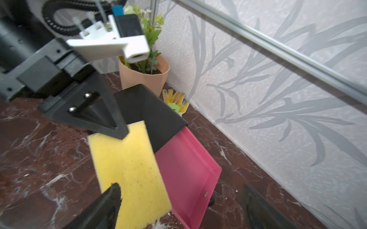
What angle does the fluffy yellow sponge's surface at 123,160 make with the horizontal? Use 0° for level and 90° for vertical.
20 degrees
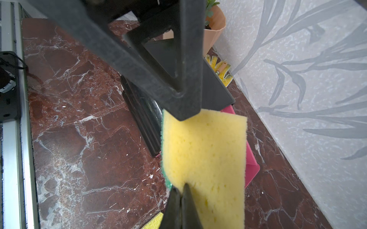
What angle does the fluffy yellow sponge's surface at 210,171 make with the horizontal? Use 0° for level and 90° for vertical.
22 degrees
